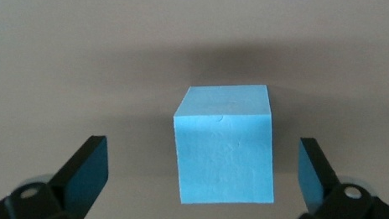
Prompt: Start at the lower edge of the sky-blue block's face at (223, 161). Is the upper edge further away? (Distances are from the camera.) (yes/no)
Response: no

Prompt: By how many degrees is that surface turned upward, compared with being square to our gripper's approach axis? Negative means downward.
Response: -2

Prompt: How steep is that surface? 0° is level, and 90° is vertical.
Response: 3°

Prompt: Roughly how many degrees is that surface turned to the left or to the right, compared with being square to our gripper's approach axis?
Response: 4° left

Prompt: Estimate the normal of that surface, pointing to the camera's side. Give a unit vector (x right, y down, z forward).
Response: [-0.16, 0.37, -0.92]

